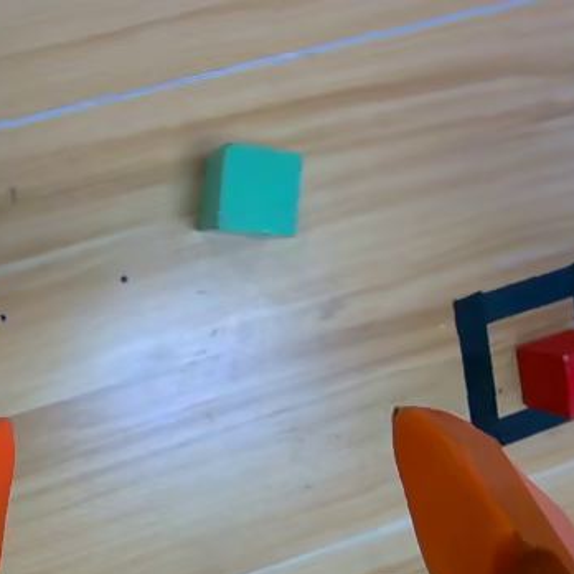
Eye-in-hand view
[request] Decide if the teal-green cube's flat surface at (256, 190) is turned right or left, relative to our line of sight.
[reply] Right.
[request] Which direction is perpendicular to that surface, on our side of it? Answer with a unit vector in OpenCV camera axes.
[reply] [0.37, 0.05, -0.93]
